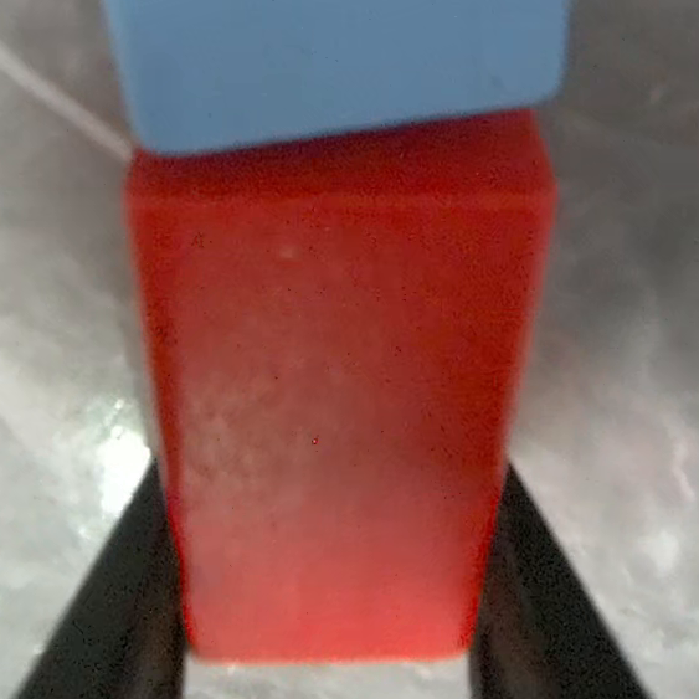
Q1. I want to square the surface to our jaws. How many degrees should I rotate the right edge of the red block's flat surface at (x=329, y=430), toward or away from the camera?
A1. Turn it toward the camera by 3 deg.

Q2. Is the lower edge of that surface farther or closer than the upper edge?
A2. Farther.

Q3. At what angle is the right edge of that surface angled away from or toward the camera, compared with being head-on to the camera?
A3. Away by 2 deg.

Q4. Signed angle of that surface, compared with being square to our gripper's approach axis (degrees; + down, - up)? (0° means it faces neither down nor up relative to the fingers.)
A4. 1

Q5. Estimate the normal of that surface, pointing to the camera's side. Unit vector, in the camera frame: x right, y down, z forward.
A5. [0.04, 0.74, -0.67]

